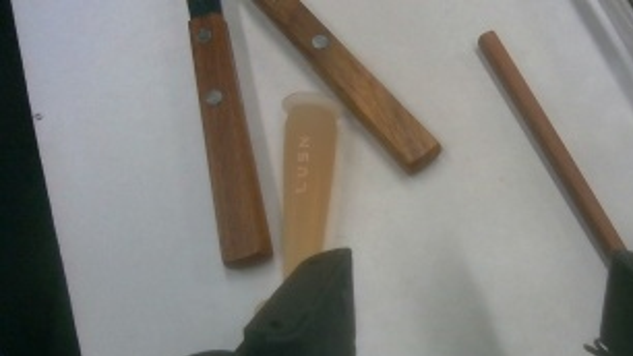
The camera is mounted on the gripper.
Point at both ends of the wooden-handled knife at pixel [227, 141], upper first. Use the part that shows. [202, 0] and [249, 263]
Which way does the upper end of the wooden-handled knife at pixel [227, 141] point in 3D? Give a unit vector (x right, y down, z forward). [-0.18, -0.89, 0.42]
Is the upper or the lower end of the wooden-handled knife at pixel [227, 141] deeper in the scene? the upper end
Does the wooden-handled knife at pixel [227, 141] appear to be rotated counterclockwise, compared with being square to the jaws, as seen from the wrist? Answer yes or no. yes
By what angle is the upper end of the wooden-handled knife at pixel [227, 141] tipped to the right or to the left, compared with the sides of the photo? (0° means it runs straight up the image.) to the left by 10°
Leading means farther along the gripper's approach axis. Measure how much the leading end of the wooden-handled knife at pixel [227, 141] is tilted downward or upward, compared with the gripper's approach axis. upward by 59°
